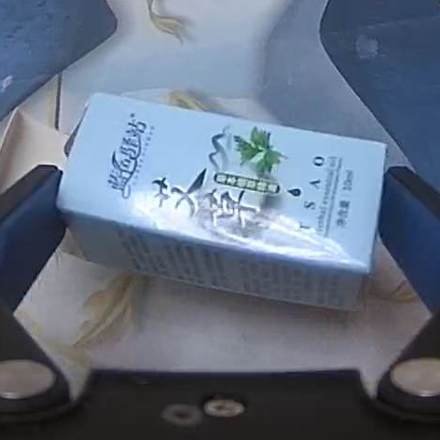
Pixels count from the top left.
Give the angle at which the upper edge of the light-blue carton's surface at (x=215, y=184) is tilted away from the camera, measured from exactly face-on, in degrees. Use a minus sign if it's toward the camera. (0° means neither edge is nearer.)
24
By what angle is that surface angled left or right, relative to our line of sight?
Left by 5 deg.
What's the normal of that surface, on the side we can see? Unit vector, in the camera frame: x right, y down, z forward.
(-0.07, -0.36, -0.93)
